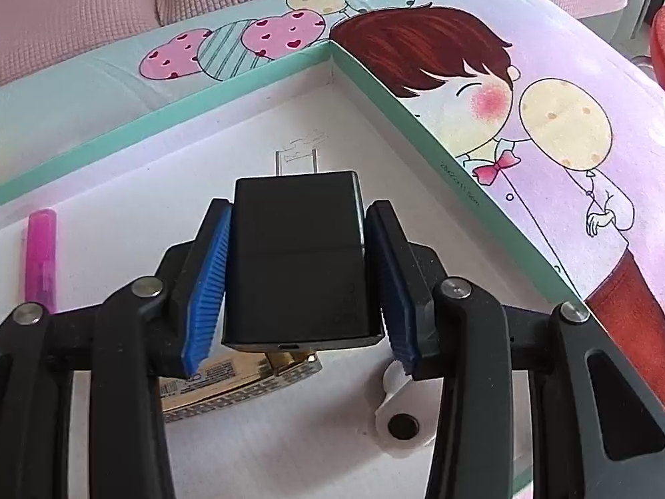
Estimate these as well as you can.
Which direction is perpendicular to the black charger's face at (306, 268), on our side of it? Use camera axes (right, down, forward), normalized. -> [0.00, -0.33, -0.94]
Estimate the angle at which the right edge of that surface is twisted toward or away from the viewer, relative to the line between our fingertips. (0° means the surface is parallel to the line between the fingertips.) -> Toward the viewer by 5°
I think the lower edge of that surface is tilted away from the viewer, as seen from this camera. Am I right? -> No
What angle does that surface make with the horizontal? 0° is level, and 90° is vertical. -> 8°
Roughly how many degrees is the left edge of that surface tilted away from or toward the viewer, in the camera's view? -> Away from the viewer by 4°
